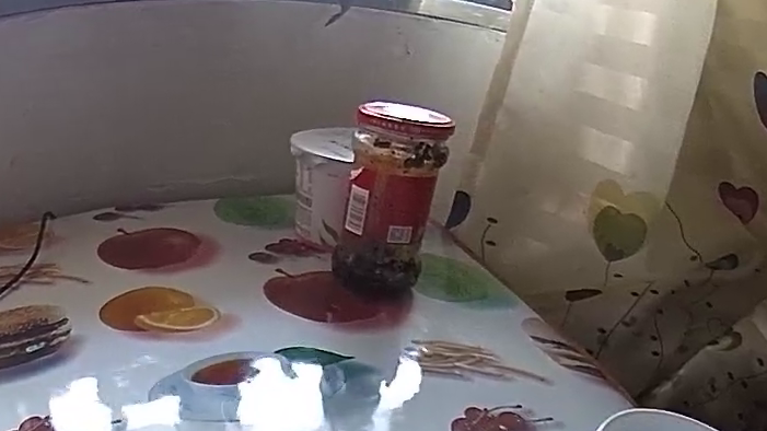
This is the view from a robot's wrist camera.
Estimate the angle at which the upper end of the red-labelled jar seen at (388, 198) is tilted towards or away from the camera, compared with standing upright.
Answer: 1° away.
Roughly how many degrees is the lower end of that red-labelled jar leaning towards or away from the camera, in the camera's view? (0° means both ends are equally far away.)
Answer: 17° away.
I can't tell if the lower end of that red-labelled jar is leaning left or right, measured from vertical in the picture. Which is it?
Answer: Left.
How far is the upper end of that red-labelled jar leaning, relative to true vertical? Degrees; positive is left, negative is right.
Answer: 1
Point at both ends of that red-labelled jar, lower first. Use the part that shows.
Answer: (372, 294) and (406, 104)
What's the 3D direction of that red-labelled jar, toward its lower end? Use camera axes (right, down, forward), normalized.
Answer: x=-0.15, y=0.94, z=0.31
